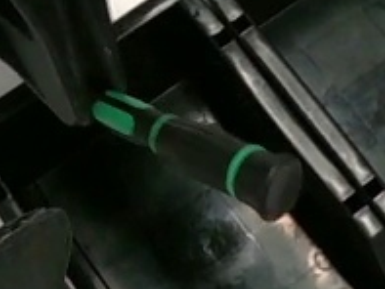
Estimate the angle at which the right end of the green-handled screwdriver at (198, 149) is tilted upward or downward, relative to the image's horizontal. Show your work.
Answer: Ends: right (298, 196); left (96, 101)
Result: 25 degrees downward
